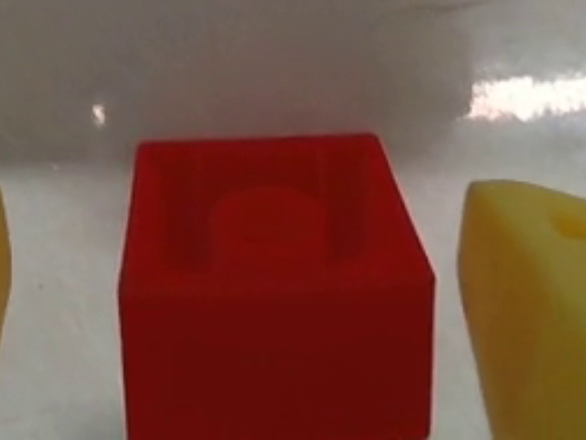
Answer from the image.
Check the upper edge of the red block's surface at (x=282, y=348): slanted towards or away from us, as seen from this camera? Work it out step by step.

Normal (right, down, forward): (0.06, 0.45, -0.89)
Result: Towards us.

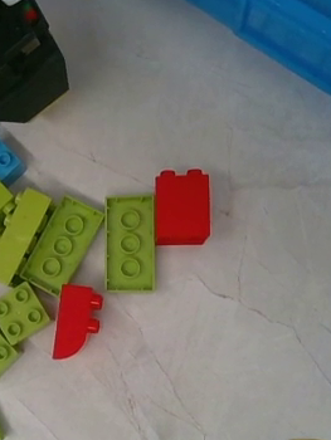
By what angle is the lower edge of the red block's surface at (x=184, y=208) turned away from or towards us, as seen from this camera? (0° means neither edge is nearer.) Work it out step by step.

Normal (right, down, forward): (0.07, -0.22, -0.97)
Result: 14° towards us.

